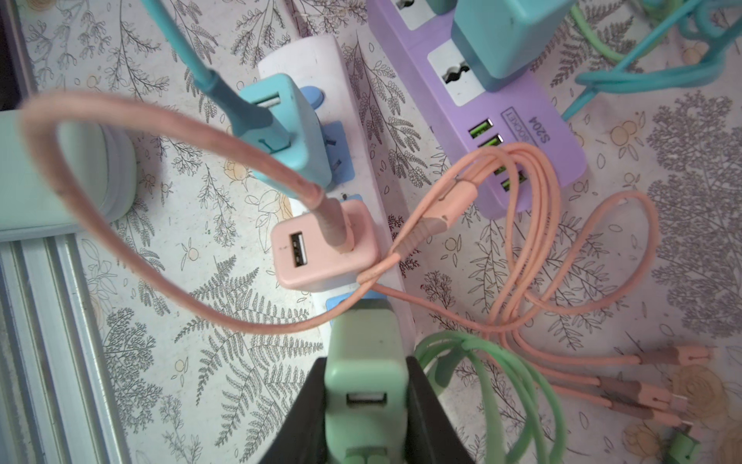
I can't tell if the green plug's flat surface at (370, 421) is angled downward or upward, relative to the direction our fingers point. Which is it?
Upward.
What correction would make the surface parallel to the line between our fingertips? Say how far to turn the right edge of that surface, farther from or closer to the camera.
Turn it 1° closer to the camera.
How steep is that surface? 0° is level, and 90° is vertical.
13°.
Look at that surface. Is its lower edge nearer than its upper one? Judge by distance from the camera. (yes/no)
No.
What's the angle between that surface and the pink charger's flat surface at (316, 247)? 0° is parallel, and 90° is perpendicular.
20°.
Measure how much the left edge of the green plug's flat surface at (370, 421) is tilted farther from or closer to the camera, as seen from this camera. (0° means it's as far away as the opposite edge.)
3° closer to the camera.
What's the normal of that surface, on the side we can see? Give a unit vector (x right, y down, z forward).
(0.04, 0.14, -0.99)
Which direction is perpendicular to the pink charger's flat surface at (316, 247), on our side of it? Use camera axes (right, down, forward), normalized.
(-0.15, -0.14, -0.98)
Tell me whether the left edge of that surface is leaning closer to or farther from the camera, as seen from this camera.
Farther from the camera.
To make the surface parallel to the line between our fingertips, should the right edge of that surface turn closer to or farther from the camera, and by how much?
Turn it 10° farther from the camera.
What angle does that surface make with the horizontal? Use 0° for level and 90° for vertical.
6°.
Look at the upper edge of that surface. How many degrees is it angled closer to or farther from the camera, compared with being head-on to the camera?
5° farther from the camera.
